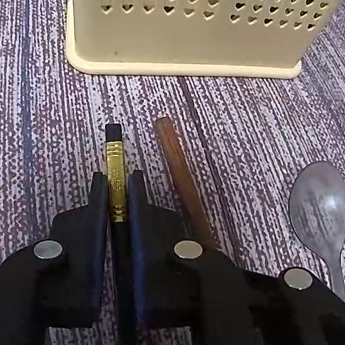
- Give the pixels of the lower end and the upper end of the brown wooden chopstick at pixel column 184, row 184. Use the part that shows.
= column 209, row 252 and column 159, row 117
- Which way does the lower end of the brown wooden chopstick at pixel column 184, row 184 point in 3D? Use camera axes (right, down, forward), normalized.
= (0.33, 0.90, -0.29)
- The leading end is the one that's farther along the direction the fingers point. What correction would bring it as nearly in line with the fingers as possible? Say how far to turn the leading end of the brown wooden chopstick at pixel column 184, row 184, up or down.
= Turn it down by 41 degrees.
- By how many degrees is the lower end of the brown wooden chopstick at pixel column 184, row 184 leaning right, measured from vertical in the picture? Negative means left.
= 20
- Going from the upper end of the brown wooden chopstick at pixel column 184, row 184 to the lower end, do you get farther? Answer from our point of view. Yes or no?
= No.
